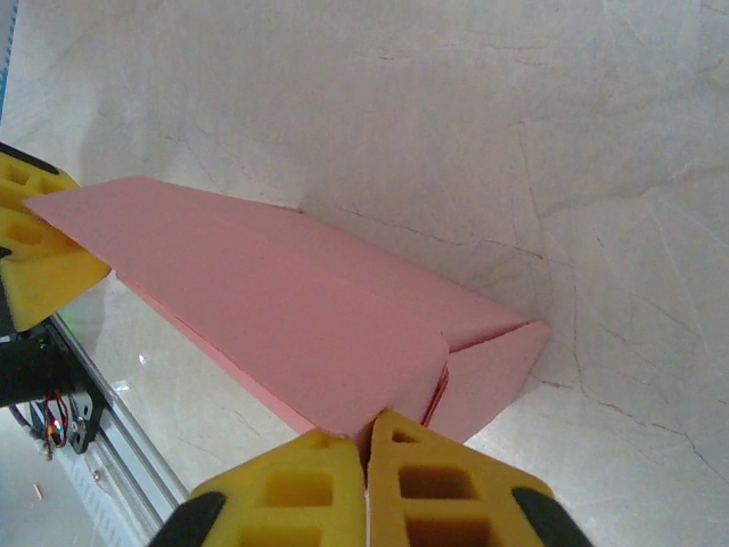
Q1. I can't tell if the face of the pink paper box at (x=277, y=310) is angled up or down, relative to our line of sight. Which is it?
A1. Up

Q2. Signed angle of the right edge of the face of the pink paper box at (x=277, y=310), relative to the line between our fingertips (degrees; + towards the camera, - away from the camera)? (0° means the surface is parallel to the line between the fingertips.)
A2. -8

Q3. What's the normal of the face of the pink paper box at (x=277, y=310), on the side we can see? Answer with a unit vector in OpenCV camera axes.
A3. (0.13, -0.89, -0.43)

